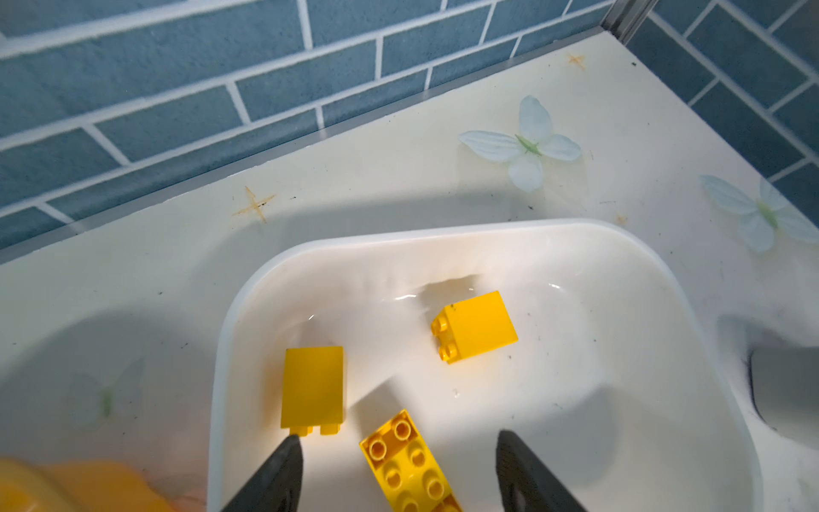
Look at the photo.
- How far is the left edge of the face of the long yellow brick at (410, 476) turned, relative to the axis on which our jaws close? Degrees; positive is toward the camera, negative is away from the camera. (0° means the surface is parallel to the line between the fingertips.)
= 1
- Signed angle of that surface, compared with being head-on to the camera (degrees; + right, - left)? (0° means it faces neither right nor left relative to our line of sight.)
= 3
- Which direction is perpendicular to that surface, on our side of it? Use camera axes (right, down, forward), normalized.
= (0.05, -0.42, -0.90)
